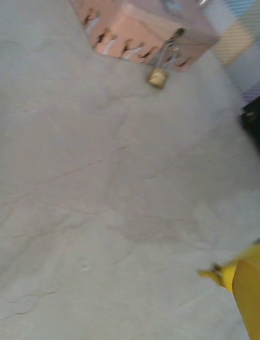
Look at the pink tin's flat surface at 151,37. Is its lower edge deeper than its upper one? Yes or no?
Yes
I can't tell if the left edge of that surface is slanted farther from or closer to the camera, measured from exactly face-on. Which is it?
Closer
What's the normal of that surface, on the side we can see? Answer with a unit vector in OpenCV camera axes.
x=0.37, y=0.89, z=-0.25
